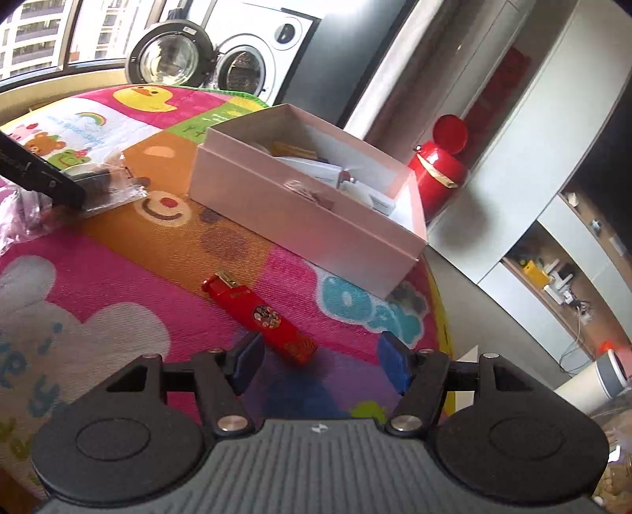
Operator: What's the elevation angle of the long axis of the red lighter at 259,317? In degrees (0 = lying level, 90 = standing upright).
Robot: 2°
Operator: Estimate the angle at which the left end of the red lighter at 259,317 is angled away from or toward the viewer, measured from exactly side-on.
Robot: 13° away from the viewer
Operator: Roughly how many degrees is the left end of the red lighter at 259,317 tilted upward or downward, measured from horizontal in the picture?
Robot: 38° upward
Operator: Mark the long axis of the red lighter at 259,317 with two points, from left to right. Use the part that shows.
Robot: 208,276 and 311,356
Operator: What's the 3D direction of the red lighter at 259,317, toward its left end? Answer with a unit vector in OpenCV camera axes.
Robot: (-0.81, -0.56, 0.17)
